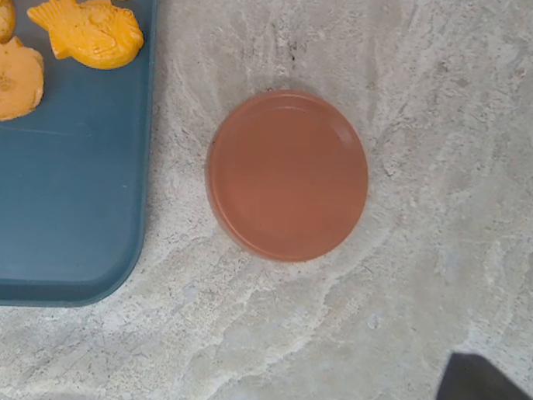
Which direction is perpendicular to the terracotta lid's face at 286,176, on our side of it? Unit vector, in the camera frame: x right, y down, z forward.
(0.17, -0.03, -0.99)
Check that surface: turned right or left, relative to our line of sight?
Right.
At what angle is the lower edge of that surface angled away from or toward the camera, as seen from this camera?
4 degrees toward.
